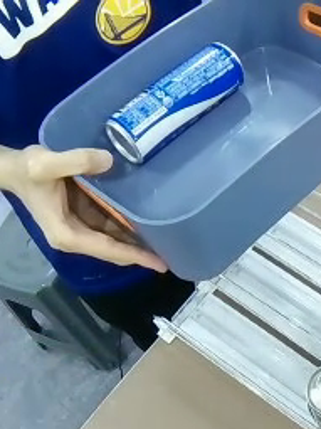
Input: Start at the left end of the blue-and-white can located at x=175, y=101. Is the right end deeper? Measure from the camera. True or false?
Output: True.
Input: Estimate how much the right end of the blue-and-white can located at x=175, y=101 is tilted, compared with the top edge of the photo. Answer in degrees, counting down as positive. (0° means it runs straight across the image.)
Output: -37
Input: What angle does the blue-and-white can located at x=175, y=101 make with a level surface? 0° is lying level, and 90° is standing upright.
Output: 2°.
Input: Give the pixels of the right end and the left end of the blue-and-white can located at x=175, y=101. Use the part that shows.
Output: x=237, y=56 and x=115, y=147
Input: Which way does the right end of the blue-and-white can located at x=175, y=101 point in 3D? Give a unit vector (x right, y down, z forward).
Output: (0.74, -0.64, 0.19)
